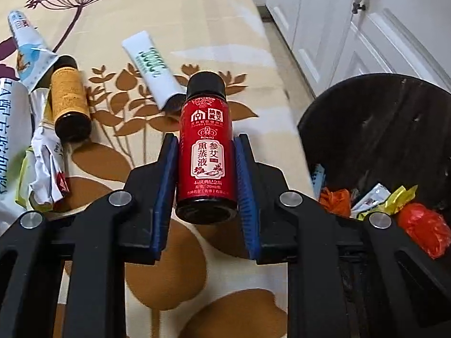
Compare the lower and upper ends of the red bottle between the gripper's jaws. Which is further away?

the upper end

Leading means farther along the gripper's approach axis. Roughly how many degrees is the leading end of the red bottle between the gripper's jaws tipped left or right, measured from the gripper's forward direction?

0°

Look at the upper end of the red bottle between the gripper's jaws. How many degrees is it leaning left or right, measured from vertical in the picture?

0°

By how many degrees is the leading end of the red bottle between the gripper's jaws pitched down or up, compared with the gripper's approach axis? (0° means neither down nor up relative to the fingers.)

29° up

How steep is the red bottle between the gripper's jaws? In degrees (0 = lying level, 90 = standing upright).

0°

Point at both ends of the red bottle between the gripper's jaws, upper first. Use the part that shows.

[207, 71] and [207, 224]

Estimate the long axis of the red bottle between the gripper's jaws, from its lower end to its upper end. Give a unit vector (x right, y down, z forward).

[-0.04, -0.89, 0.46]

